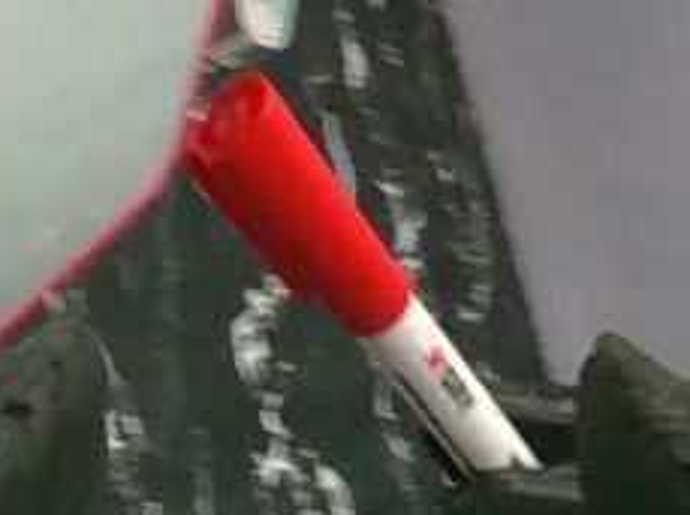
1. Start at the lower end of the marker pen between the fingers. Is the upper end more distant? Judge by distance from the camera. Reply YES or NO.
NO
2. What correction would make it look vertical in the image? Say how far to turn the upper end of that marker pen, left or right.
turn it 40° right
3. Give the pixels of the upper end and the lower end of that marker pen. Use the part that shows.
(203, 104) and (517, 479)
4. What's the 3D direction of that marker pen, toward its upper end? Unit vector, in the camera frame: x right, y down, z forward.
[-0.47, -0.56, -0.68]
